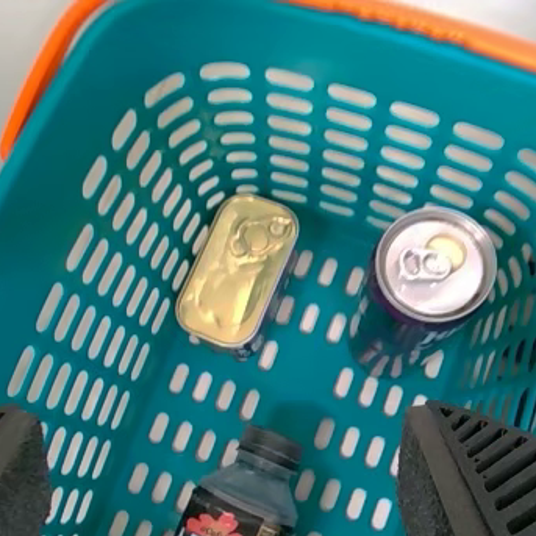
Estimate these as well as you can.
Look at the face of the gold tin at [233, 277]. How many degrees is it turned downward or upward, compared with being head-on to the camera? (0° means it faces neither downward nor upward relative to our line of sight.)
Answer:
upward by 20 degrees
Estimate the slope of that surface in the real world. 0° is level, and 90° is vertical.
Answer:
4 degrees
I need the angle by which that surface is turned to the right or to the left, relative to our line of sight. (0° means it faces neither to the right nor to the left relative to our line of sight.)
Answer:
to the left by 6 degrees
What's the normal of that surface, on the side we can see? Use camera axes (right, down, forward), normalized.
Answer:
[-0.04, -0.36, -0.93]
